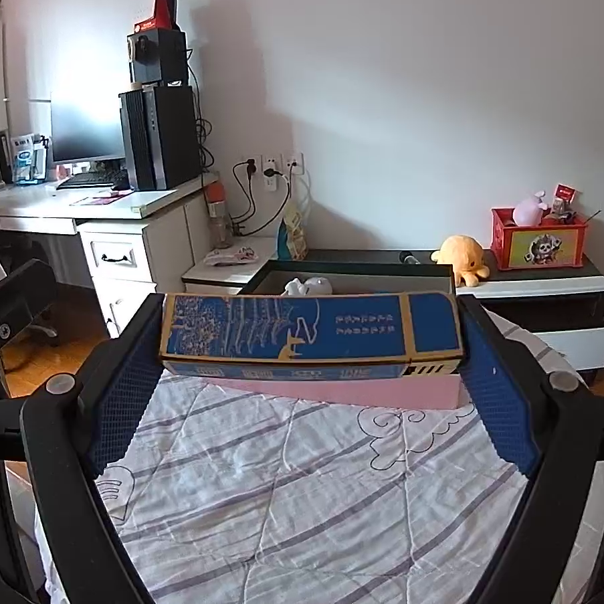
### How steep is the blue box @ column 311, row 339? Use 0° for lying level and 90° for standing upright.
3°.

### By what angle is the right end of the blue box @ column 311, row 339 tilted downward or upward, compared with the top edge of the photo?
Up by 1°.

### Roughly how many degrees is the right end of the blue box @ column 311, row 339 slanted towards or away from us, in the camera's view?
Towards by 2°.

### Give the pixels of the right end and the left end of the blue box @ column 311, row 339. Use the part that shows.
column 462, row 331 and column 160, row 335

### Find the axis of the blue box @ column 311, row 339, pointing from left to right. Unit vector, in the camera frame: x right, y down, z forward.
x=1.00, y=-0.01, z=-0.05

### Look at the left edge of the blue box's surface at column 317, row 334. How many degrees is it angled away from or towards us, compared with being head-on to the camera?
Away by 1°.

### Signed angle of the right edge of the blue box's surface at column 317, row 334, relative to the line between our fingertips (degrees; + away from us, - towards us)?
-2

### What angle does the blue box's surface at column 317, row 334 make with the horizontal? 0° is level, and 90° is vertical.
34°.

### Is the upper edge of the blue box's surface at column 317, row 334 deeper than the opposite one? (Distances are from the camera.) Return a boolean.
True

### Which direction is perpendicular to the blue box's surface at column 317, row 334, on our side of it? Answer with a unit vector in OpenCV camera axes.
x=-0.05, y=-0.47, z=-0.88

